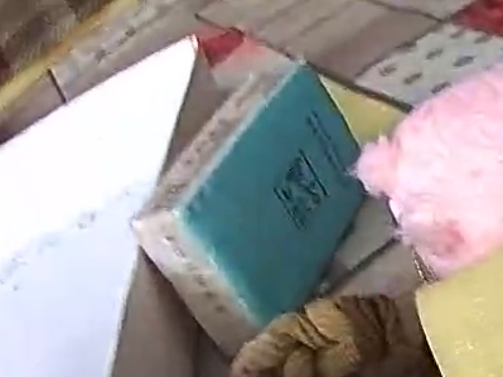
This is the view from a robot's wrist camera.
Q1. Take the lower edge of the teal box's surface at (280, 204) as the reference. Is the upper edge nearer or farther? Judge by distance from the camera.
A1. Farther.

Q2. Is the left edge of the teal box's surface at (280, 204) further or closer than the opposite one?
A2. Closer.

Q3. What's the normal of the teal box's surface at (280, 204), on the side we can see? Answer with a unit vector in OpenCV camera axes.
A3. [0.67, -0.21, -0.71]

